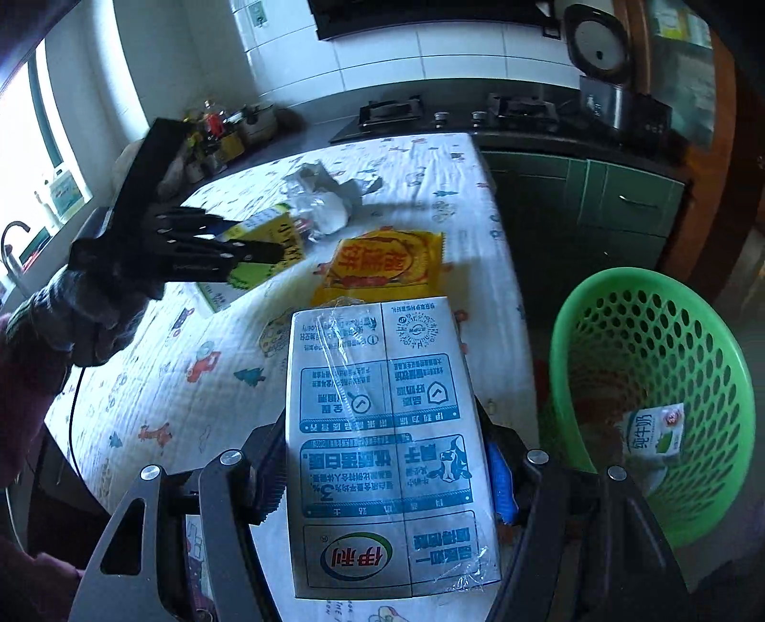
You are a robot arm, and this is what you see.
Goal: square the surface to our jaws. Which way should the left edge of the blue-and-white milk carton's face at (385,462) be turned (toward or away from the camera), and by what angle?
turn it toward the camera by 3°
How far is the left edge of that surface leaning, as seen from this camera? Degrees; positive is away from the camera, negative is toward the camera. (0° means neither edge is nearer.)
2
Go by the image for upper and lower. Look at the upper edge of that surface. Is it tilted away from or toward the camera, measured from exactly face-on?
away from the camera
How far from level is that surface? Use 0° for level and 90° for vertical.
9°
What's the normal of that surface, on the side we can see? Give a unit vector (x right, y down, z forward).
(-0.05, -0.62, -0.78)
